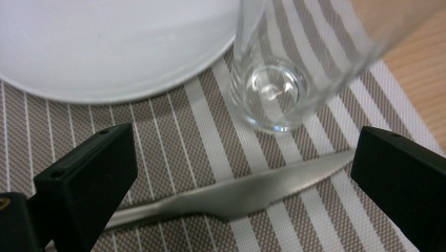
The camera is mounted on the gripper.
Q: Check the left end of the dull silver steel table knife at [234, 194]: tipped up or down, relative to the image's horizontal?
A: Down.
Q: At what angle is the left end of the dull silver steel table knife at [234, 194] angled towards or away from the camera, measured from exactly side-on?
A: Towards the camera by 7 degrees.
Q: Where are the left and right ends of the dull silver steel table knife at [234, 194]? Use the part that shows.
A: [105, 226] and [358, 162]
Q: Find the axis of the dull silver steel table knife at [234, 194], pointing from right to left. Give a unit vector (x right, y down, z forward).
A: (-0.97, 0.21, -0.11)
